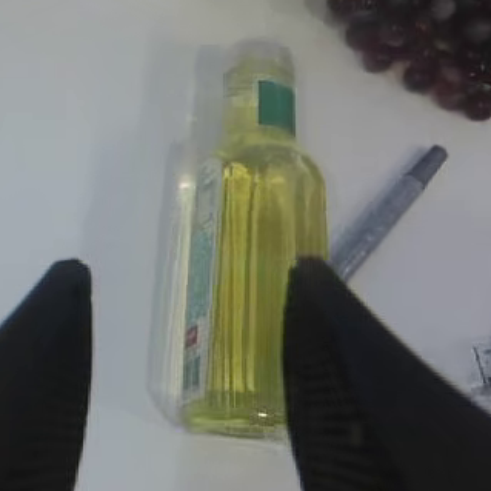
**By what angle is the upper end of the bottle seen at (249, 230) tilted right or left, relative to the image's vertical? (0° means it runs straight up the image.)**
right by 7°

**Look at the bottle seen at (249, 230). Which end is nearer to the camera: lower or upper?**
lower

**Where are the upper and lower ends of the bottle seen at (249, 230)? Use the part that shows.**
(271, 42) and (226, 435)

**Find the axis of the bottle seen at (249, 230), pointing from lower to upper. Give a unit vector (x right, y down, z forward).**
x=0.12, y=-0.91, z=0.40

